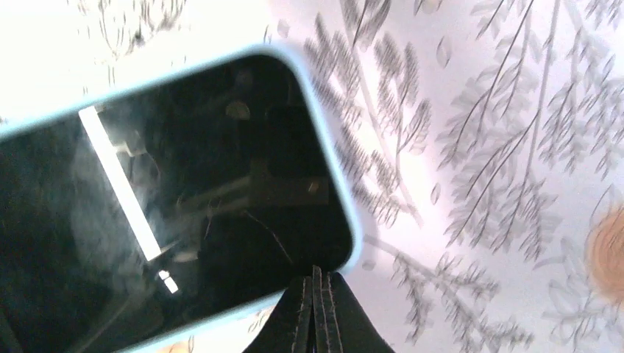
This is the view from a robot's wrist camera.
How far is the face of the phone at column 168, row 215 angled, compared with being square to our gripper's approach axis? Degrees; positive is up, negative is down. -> 17
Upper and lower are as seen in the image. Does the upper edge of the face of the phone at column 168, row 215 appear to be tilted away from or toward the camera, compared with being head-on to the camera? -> Toward the camera
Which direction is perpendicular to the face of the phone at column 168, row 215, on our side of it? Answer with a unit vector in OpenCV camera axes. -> x=0.16, y=0.13, z=-0.98
